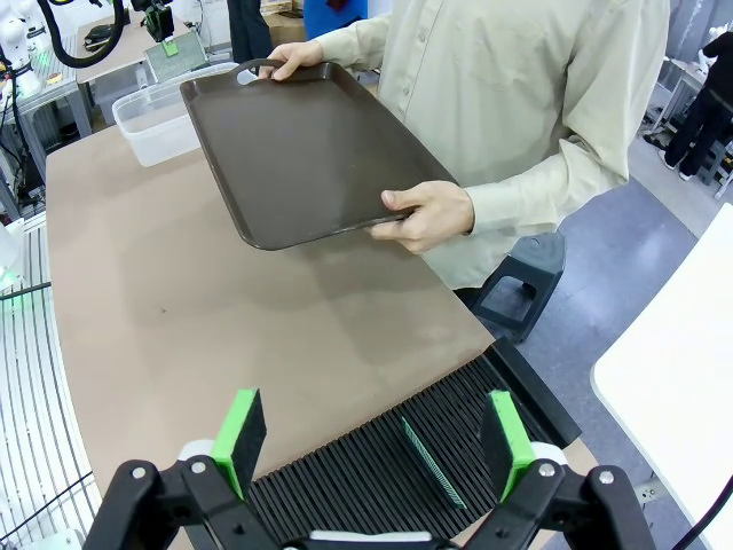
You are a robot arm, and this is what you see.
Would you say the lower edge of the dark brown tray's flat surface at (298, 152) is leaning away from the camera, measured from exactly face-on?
No

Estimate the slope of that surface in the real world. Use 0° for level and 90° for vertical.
7°

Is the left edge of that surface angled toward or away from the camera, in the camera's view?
Toward the camera

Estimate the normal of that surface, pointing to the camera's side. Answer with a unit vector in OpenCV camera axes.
[0.22, -0.59, -0.78]

